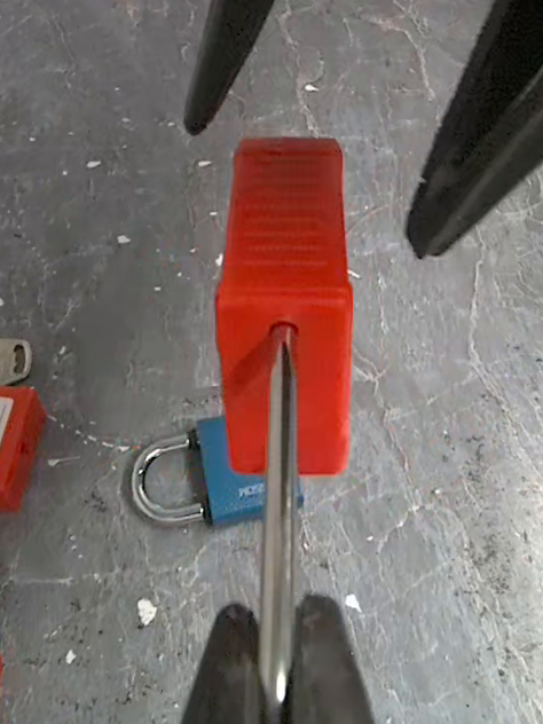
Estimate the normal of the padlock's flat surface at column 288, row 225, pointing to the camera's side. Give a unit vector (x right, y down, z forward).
[-0.01, -0.70, -0.71]
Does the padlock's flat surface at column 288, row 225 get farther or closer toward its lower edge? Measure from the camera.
Closer.
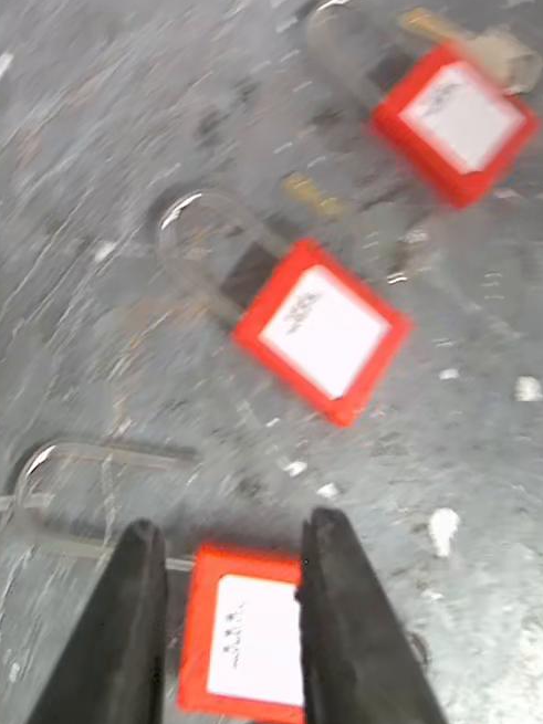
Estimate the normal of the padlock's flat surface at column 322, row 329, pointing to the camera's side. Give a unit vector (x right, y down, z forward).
[0.09, -0.06, -0.99]
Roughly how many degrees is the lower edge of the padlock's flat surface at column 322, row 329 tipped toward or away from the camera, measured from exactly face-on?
Toward by 6 degrees.
